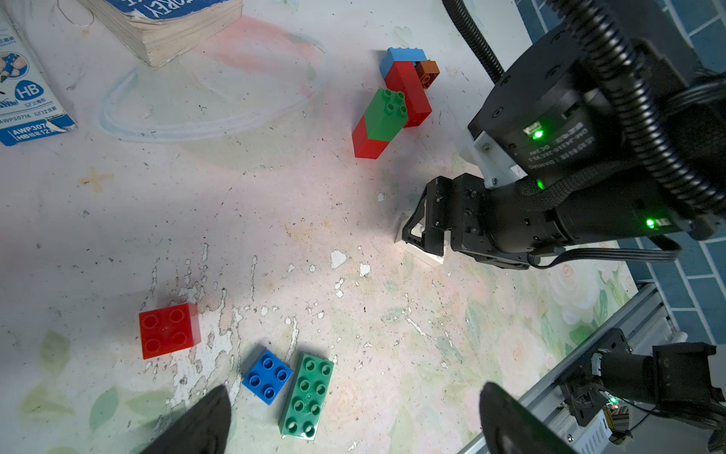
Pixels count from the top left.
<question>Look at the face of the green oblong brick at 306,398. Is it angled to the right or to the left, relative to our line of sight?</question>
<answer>To the right</answer>
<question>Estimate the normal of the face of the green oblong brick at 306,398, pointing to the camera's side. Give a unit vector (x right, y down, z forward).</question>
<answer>(0.36, -0.25, -0.90)</answer>
